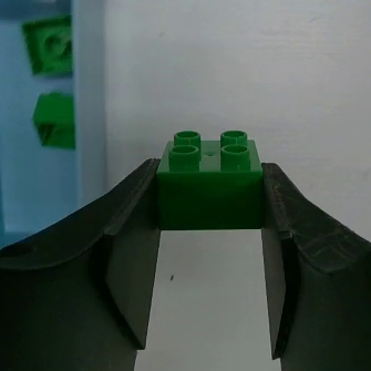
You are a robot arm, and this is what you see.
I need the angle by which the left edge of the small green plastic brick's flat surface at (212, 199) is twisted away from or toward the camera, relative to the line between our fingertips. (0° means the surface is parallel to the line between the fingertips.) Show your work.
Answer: Normal (right, down, forward): [-0.09, 0.38, -0.92]
Line between the fingertips: [0.99, 0.01, -0.11]
Result: 1° toward
